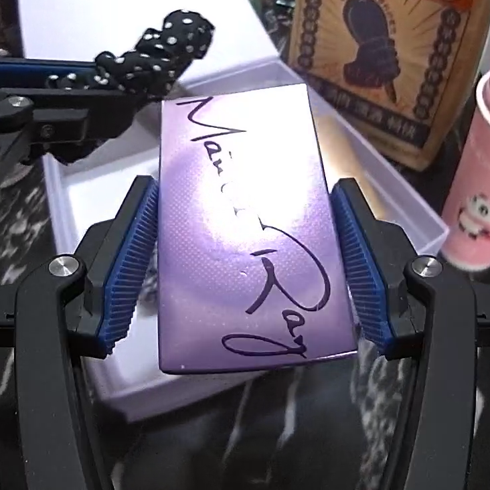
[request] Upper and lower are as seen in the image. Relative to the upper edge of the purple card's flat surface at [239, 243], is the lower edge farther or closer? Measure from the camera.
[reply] Closer.
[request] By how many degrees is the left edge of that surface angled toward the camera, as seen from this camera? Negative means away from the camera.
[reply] -5
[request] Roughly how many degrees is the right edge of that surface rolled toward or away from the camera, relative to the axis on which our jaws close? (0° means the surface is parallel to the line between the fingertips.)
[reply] 4 degrees toward.
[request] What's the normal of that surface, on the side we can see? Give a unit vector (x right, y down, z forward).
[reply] x=-0.08, y=-0.31, z=-0.95
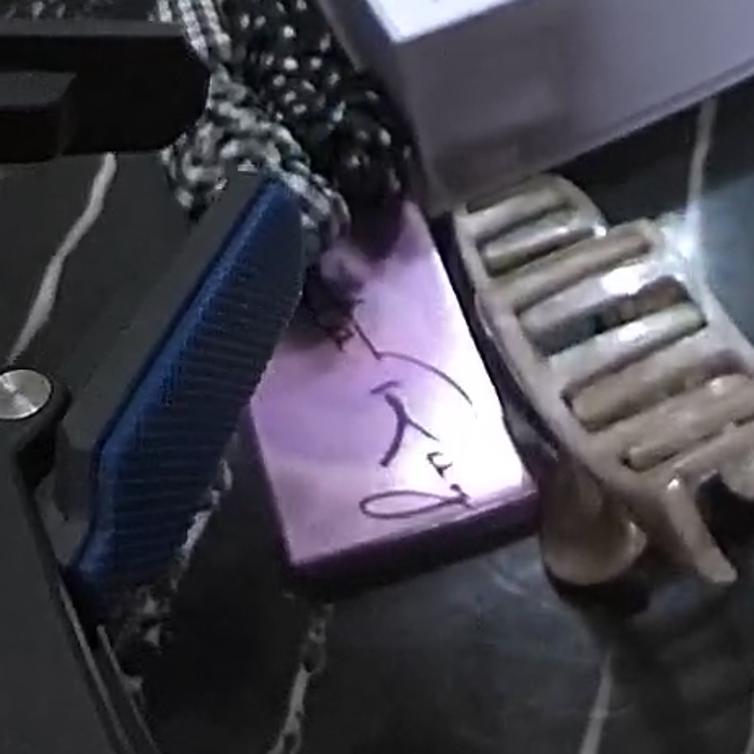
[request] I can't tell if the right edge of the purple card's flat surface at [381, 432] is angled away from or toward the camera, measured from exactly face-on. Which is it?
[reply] Toward.
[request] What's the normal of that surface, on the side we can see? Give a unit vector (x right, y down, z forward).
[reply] x=-0.20, y=-0.40, z=-0.90
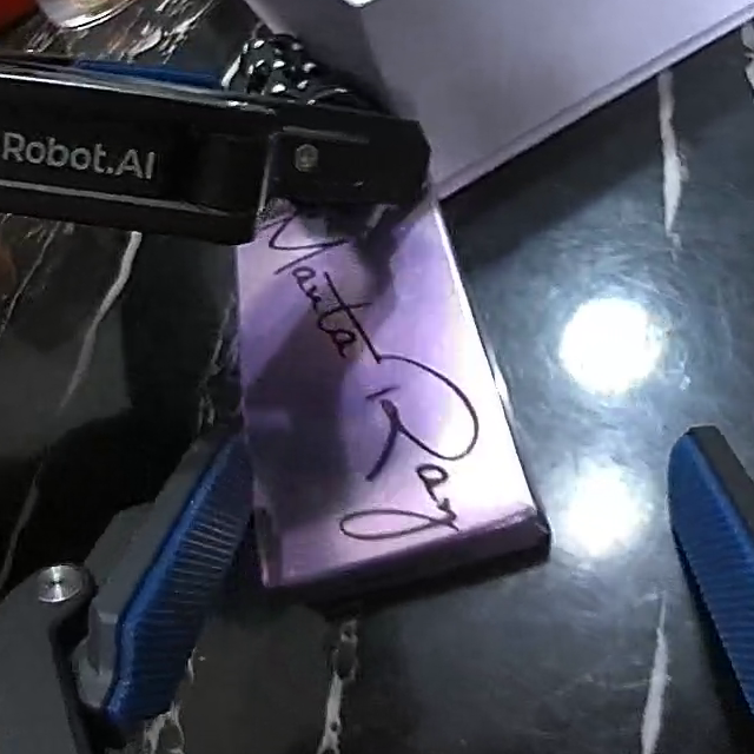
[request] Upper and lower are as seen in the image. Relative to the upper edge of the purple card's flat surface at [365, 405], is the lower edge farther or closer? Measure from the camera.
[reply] Closer.
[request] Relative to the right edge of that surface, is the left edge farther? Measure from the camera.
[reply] Yep.
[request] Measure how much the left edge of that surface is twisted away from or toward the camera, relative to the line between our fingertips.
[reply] 13 degrees away.
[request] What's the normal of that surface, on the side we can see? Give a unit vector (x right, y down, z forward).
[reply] x=-0.32, y=-0.47, z=-0.82
